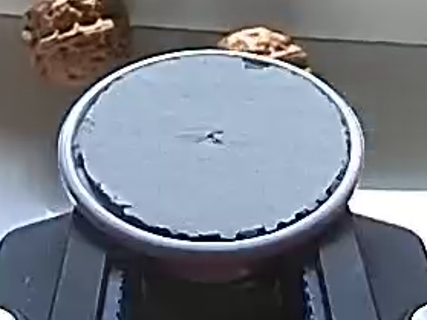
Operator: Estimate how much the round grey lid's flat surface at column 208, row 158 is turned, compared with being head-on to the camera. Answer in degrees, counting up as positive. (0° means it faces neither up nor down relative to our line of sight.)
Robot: 44
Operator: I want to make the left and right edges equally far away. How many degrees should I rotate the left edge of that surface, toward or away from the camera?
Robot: turn it 1 degree toward the camera
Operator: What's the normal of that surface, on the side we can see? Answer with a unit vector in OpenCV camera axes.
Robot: x=-0.02, y=-0.69, z=-0.72
